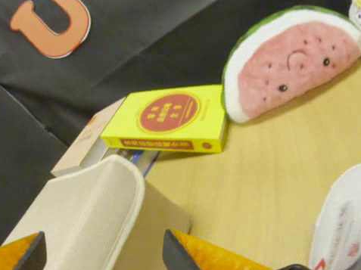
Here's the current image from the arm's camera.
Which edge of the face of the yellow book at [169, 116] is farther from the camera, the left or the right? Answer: left
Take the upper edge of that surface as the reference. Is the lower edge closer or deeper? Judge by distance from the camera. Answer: closer
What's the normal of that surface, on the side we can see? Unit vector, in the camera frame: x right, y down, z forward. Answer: (-0.28, -0.66, -0.69)
